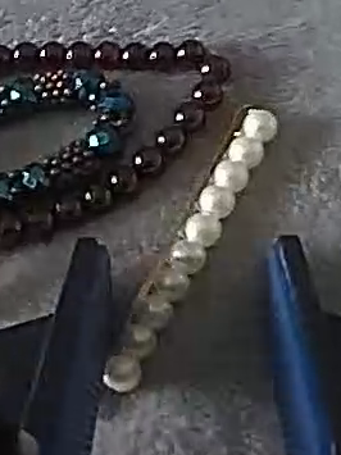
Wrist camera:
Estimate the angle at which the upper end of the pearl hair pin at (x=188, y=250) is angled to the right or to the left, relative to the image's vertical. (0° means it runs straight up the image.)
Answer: right by 30 deg
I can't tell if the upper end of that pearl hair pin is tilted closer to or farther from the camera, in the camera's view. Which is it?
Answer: farther
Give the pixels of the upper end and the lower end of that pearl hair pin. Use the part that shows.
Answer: (x=267, y=110) and (x=107, y=388)
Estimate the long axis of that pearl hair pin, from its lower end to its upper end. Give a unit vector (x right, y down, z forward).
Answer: (0.48, -0.81, 0.34)
